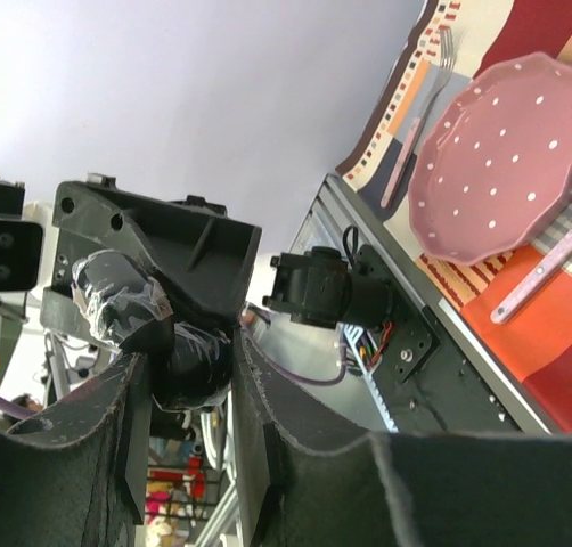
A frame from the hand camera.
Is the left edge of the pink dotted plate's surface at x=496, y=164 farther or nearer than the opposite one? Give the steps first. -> Normal (right, down, forward): (-0.90, -0.19, -0.39)
Result: farther
